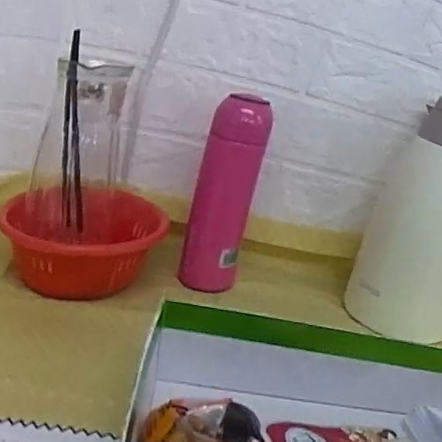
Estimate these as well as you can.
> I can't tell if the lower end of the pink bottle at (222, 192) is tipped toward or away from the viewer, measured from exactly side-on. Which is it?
Away from the viewer.
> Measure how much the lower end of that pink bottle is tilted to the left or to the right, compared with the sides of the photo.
To the left by 15°.
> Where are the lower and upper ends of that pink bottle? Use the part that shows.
(199, 291) and (252, 94)
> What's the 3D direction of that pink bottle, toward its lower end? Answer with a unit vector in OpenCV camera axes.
(-0.22, 0.94, 0.26)
